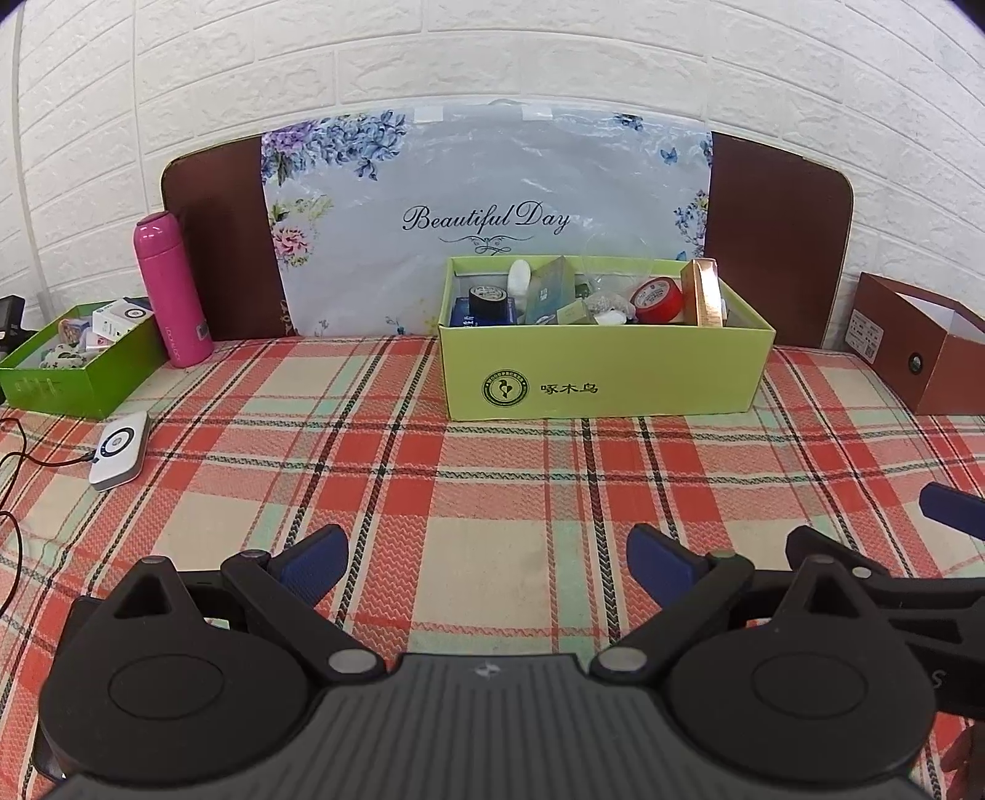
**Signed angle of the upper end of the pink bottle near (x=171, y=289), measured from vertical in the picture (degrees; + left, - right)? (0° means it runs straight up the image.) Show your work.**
Ends: upper (x=152, y=214); lower (x=196, y=363)
Result: 17

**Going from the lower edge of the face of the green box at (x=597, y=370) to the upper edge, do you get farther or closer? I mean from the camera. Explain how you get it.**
Normal (right, down, forward): (0.03, 0.61, -0.79)
Result: closer

